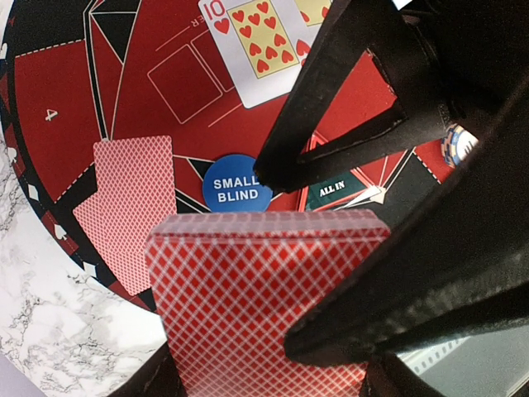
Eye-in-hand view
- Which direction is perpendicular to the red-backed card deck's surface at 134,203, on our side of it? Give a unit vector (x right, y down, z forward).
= [0.06, 0.25, -0.97]
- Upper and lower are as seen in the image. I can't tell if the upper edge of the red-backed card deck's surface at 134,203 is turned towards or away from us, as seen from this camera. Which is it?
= Towards
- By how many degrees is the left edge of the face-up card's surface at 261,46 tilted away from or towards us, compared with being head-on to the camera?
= 3° towards
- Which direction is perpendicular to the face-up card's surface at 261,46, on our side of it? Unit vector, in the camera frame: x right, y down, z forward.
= [0.06, 0.25, -0.97]
